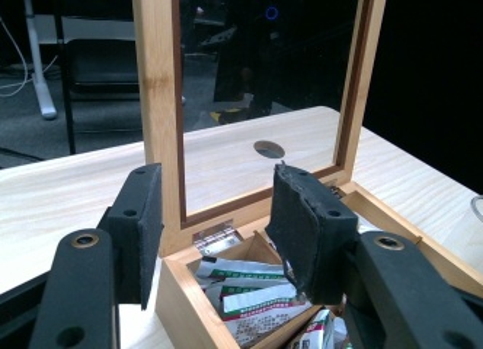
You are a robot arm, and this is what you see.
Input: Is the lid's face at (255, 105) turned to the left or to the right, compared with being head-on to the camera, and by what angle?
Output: To the right by 45°.
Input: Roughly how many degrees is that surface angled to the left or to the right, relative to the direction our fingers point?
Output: To the right by 33°.
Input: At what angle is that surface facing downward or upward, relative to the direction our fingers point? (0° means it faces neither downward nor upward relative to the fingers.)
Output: Downward by 4°.
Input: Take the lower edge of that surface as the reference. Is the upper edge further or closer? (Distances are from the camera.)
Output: Closer.
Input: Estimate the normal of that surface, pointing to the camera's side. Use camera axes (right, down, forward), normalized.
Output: (0.66, 0.31, -0.68)
